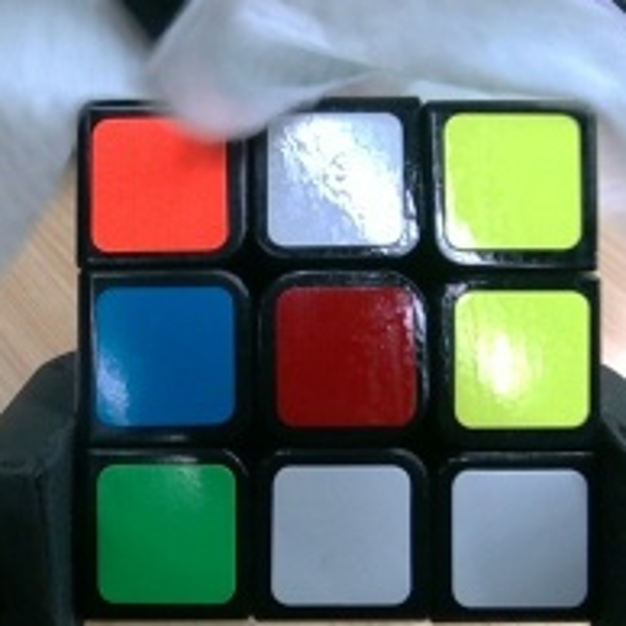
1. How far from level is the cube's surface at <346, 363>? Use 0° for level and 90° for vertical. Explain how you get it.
Normal (right, down, forward): x=0.10, y=-0.01, z=-0.99
Up: x=0.43, y=-0.71, z=-0.56
Result: 53°.
